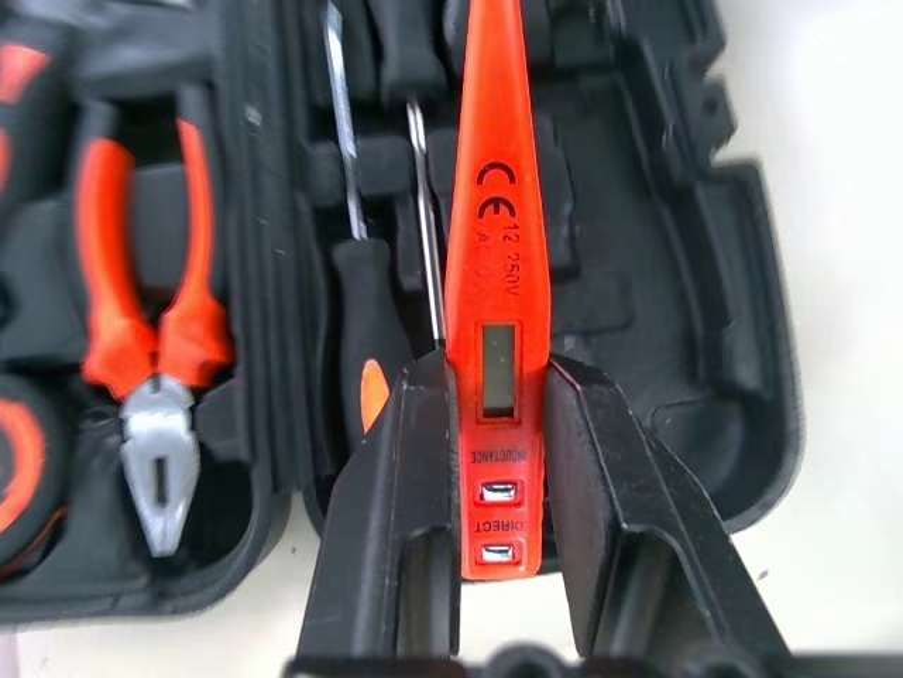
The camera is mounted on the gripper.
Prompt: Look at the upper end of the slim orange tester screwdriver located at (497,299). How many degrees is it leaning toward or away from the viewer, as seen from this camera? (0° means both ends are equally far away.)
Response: 13 degrees toward the viewer

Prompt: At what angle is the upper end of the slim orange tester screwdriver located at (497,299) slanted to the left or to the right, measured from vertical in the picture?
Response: 1 degree to the left

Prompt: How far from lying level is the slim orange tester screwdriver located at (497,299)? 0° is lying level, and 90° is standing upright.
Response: 24 degrees

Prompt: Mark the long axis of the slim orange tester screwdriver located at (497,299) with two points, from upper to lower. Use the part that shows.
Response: (492,0) and (500,578)

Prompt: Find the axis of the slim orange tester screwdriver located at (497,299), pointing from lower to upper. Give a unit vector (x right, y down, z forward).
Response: [-0.03, -0.97, -0.24]

